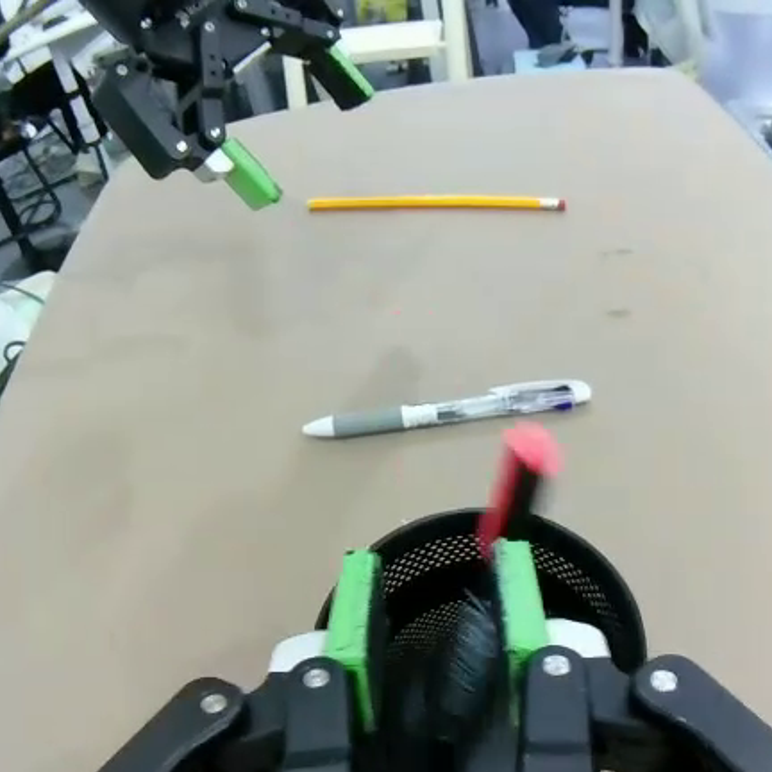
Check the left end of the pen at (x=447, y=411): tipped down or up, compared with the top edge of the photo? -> down
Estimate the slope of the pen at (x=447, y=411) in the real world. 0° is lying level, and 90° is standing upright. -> 1 degree
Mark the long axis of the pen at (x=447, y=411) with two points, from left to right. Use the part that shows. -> (x=303, y=435) and (x=590, y=388)
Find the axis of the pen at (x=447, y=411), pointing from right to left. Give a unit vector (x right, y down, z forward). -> (-0.98, 0.16, 0.07)
